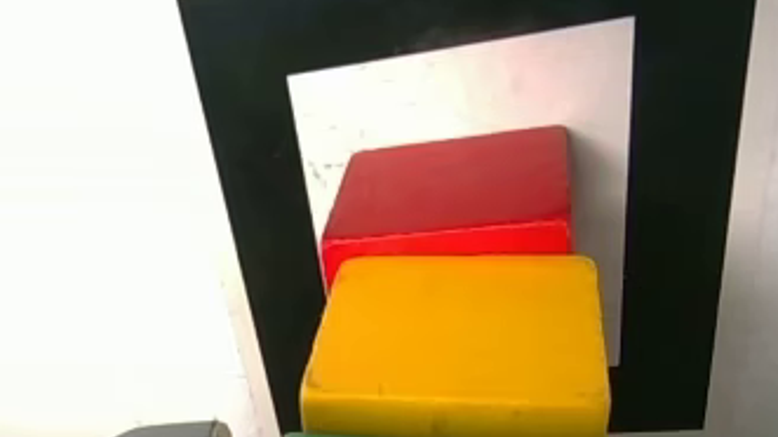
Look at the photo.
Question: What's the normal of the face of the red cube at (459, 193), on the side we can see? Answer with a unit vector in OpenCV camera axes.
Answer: [-0.14, -0.91, -0.40]

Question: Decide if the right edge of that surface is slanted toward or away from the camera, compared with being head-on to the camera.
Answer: Toward.

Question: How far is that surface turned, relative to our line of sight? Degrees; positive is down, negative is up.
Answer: -67

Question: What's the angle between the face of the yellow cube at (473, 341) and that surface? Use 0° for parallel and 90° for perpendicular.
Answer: 5 deg.

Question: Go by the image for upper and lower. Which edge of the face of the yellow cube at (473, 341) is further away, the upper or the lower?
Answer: Upper.

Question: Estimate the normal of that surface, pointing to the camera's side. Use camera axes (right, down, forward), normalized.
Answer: [-0.06, -0.90, -0.43]

